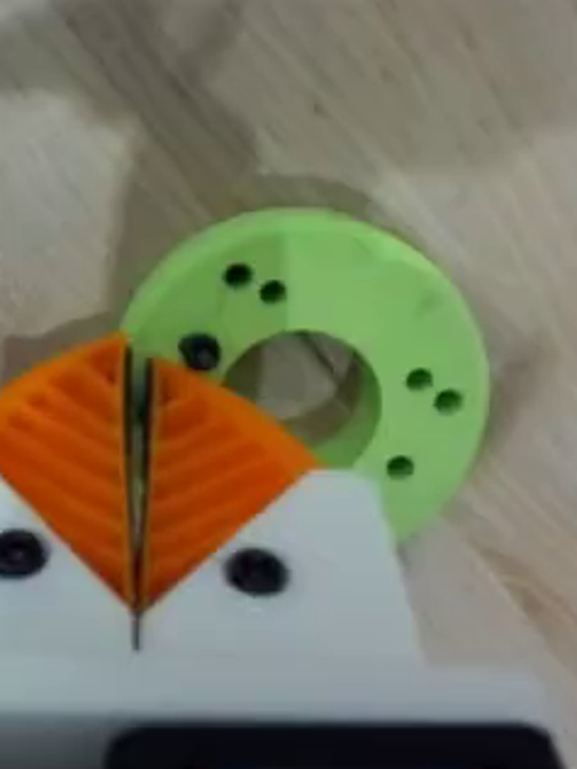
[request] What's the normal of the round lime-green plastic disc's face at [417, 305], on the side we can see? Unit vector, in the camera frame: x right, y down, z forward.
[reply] (0.19, 0.42, -0.89)
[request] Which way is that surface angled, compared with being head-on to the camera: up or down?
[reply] down
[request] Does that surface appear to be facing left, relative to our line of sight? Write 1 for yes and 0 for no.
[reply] 0
